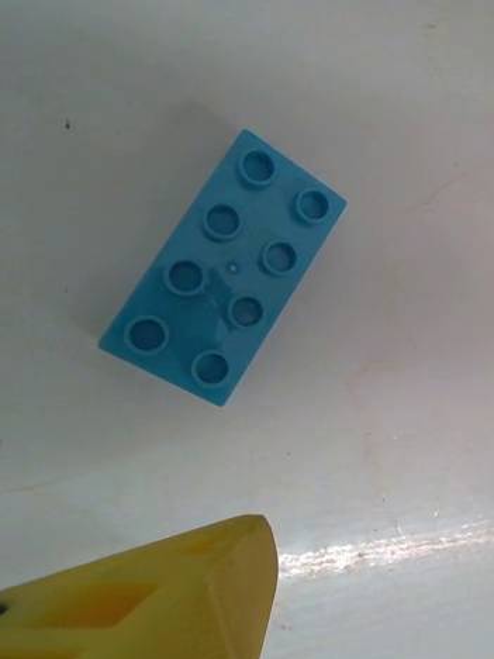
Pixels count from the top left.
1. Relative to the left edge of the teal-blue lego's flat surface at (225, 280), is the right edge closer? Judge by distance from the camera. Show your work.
Normal (right, down, forward): (0.17, 0.02, -0.98)
Result: no
